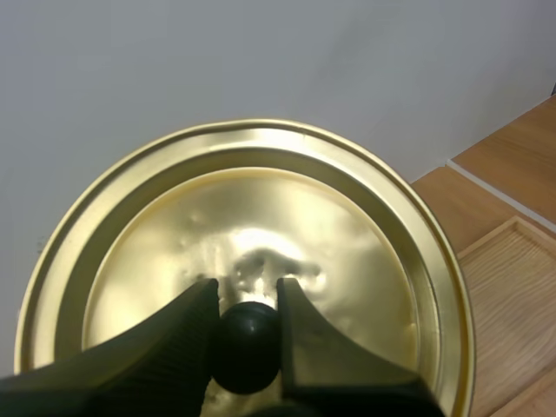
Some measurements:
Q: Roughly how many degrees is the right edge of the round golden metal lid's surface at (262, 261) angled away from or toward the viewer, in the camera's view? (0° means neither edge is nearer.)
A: Toward the viewer by 2 deg.
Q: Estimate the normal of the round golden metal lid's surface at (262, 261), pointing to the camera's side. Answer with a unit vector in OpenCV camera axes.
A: [0.00, -0.15, -0.99]
